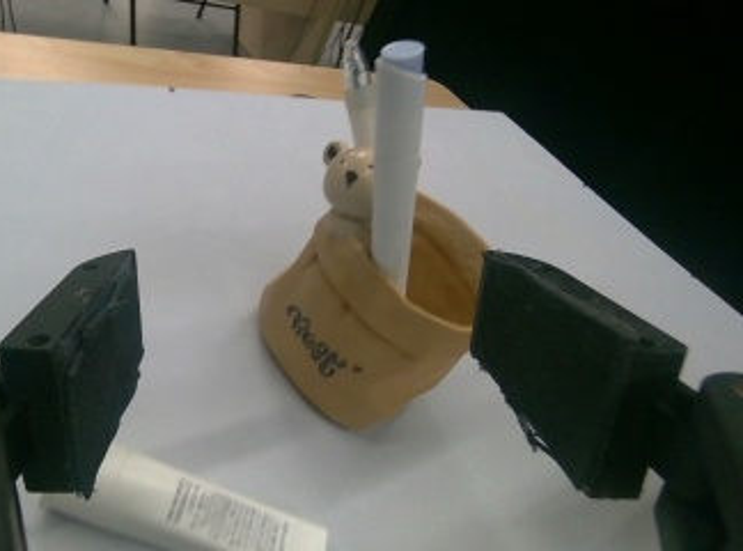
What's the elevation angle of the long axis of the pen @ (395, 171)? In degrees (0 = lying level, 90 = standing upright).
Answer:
63 degrees
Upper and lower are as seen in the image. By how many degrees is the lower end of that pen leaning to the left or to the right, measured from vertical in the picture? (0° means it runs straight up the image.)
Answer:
to the left by 3 degrees
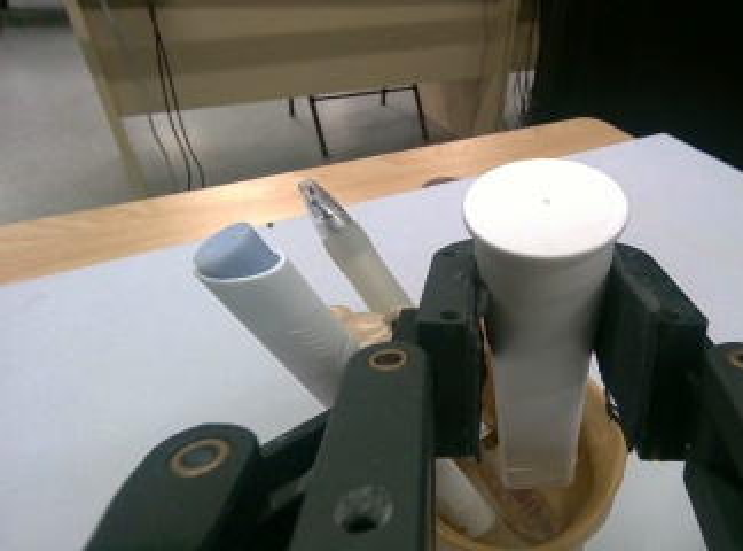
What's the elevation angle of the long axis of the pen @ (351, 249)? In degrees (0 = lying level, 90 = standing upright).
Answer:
51 degrees
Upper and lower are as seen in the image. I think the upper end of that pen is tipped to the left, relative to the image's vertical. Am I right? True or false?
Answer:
true
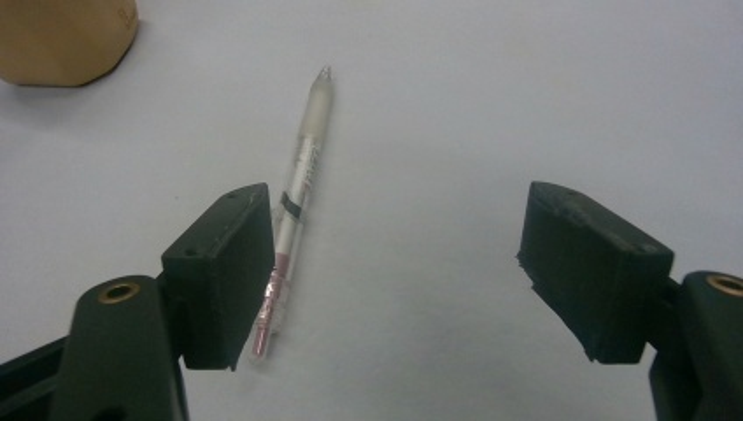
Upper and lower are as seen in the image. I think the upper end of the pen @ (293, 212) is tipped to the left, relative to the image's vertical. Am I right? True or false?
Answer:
false
